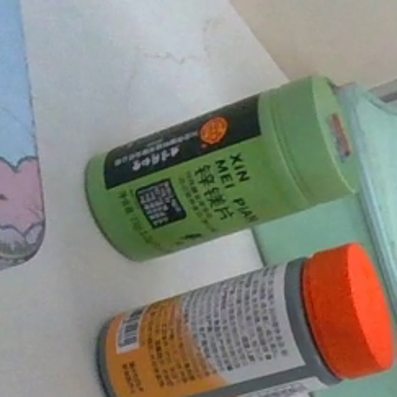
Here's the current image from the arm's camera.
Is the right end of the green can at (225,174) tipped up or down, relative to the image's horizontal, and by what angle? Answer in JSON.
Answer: {"direction": "up", "degrees": 20}
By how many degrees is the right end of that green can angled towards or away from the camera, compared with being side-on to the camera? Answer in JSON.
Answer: {"direction": "towards", "degrees": 22}
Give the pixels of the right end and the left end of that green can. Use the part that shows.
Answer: (348,131) and (96,220)
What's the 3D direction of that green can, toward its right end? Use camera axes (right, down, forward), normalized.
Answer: x=0.85, y=-0.33, z=-0.41
